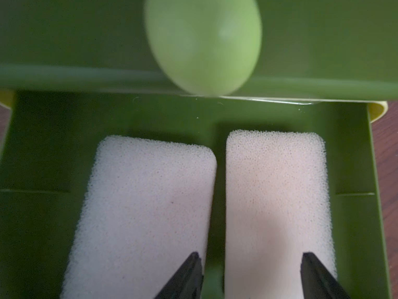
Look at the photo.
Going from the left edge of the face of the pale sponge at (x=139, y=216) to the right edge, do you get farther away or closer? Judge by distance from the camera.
closer
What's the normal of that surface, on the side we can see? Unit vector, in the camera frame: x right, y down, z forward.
x=-0.14, y=-0.26, z=-0.96
